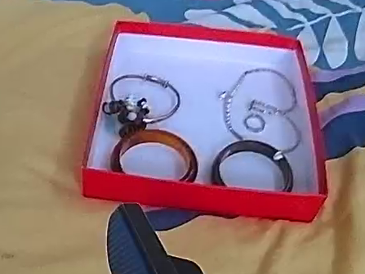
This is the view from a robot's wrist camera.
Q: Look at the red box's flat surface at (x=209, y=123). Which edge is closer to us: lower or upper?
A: lower
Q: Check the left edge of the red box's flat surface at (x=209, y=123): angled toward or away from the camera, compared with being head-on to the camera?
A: toward
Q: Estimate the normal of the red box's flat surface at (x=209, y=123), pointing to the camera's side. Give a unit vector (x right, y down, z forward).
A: (0.14, -0.68, -0.72)
